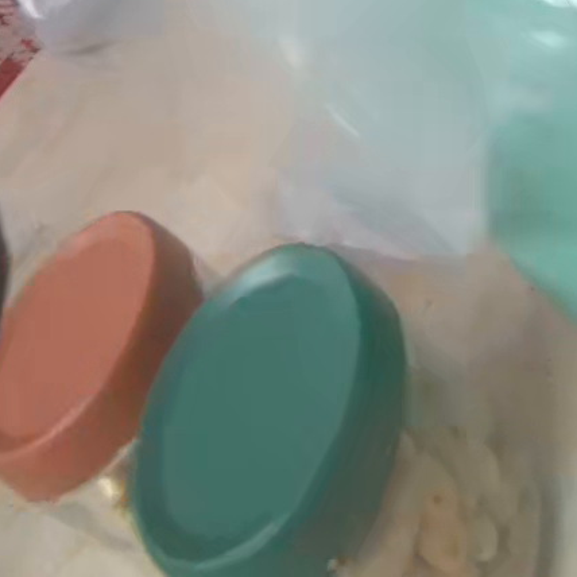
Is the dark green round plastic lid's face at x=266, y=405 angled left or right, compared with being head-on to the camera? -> left
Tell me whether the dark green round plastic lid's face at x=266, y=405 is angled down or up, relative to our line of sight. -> up
